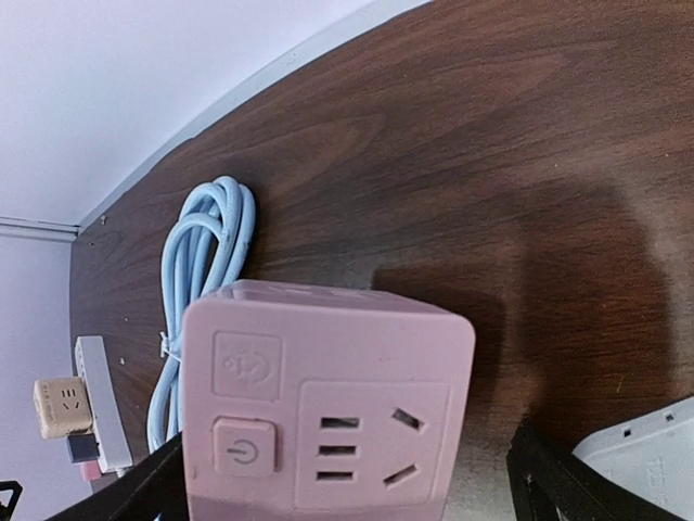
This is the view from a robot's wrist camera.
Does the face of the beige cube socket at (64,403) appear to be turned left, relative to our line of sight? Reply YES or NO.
NO

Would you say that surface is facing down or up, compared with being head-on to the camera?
Up

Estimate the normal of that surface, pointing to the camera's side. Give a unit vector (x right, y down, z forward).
[0.70, -0.59, -0.40]

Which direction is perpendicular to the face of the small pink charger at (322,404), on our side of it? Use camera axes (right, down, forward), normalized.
[0.16, -0.03, -0.99]

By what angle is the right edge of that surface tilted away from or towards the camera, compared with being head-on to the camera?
Away from the camera by 6 deg

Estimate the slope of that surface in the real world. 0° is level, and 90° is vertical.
48 deg

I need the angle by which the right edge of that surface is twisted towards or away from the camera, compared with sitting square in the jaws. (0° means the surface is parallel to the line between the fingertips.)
Away from the camera by 11 deg

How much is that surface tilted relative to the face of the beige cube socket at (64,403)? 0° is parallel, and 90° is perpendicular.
58 deg

